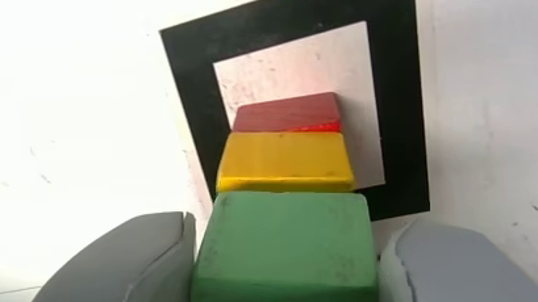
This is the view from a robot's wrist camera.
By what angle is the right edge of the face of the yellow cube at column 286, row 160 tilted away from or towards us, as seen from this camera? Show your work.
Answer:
Normal (right, down, forward): [-0.02, -0.92, -0.40]
Result: Towards us by 1 degree
